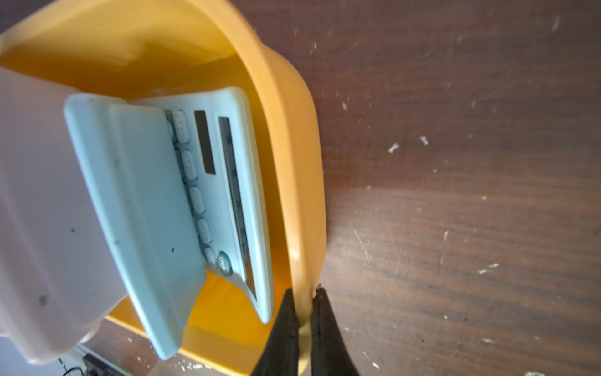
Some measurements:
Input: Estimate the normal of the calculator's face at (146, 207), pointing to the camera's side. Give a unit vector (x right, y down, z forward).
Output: (0.99, -0.06, -0.09)
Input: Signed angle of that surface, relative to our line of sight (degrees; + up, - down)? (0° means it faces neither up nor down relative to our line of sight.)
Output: 3
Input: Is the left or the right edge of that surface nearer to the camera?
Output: Left.
